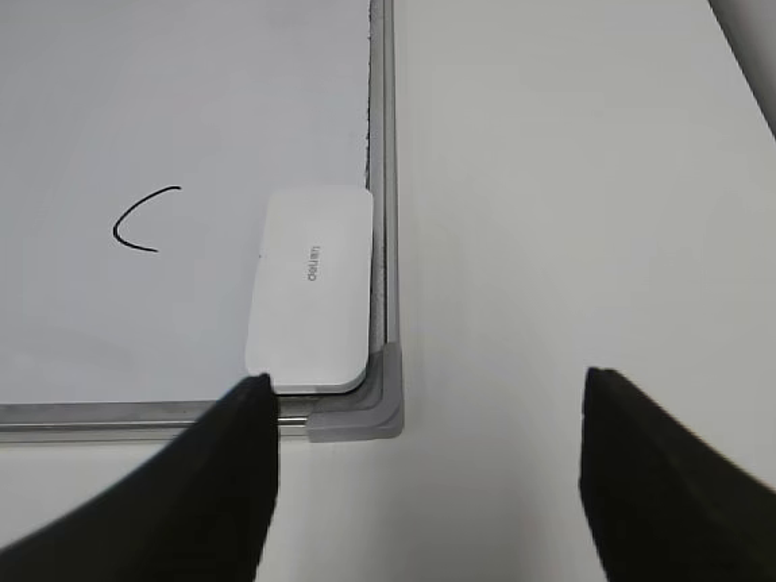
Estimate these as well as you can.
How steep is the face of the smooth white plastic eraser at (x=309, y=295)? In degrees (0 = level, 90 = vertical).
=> 4 deg
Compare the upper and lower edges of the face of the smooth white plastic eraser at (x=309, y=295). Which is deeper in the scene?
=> The upper edge
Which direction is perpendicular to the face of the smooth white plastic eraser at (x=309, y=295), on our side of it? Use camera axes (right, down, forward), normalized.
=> [-0.06, -0.60, -0.80]
